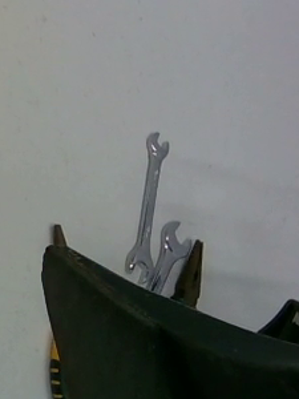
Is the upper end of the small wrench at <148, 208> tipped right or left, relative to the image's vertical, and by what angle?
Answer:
right by 9°
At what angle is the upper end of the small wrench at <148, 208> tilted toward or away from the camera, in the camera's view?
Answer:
away by 23°
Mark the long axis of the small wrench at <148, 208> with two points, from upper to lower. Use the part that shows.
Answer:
<160, 132> and <136, 282>
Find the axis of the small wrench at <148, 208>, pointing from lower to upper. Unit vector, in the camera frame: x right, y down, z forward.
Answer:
[0.13, -0.91, 0.40]
